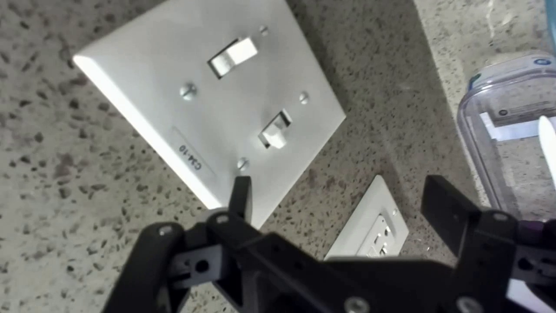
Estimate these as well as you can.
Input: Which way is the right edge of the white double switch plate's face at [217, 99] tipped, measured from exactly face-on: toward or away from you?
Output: away
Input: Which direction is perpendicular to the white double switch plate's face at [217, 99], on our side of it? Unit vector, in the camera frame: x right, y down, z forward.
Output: x=0.66, y=0.00, z=-0.75
